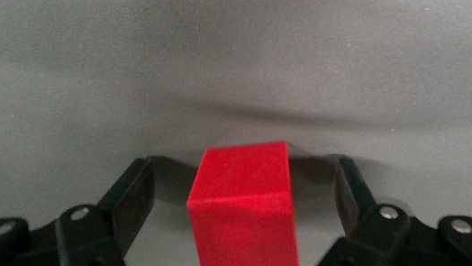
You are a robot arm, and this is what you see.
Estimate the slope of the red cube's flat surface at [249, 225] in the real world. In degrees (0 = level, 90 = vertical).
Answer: 1 degree.
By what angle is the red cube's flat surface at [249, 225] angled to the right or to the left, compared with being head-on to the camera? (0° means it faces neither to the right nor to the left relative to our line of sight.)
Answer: Left by 3 degrees.
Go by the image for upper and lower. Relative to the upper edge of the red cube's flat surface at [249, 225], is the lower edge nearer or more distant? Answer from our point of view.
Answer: More distant.
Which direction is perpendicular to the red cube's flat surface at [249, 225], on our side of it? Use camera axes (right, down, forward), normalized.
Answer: x=-0.08, y=0.44, z=-0.89
